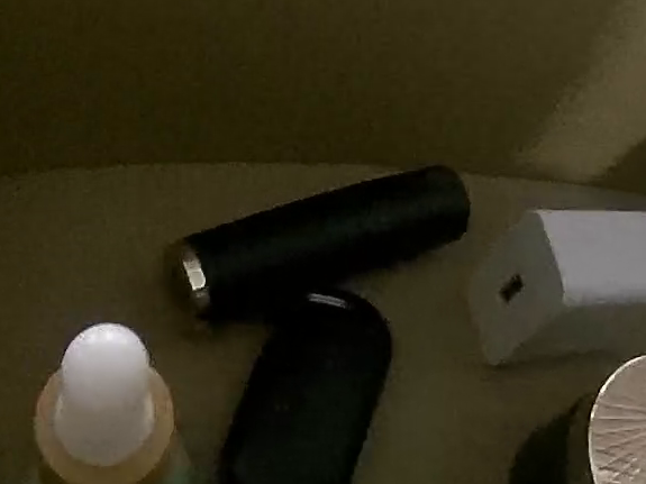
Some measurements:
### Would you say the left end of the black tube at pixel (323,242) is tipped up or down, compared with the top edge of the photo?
Down

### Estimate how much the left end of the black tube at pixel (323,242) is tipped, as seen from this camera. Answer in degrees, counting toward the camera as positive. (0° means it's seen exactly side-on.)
24

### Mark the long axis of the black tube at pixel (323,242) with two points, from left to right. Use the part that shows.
(180,296) and (469,198)

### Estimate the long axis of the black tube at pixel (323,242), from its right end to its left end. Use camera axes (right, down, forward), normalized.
(-0.88, 0.27, -0.39)

